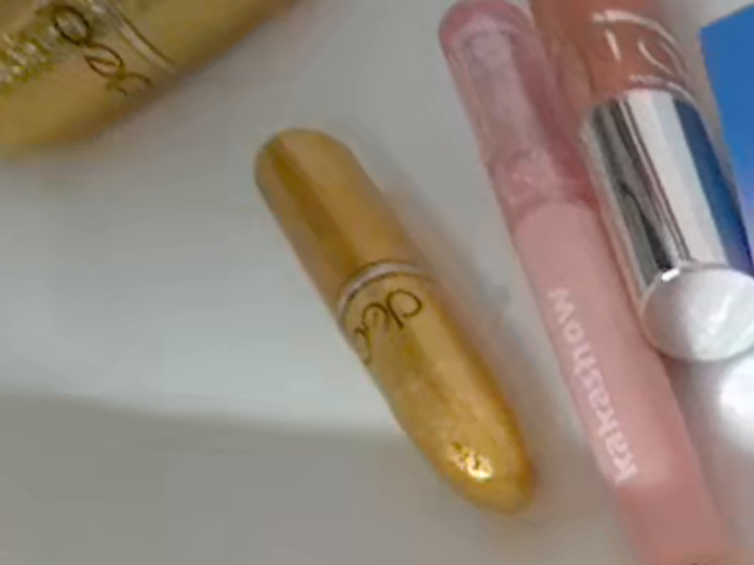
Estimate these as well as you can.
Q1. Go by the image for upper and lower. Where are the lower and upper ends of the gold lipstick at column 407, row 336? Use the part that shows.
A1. column 514, row 513 and column 282, row 132

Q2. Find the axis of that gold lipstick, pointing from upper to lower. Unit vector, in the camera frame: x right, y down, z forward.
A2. x=0.35, y=0.69, z=-0.63

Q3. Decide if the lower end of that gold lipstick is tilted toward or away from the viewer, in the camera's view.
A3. toward

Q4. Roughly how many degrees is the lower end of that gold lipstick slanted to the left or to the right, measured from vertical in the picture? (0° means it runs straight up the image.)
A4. right by 31 deg

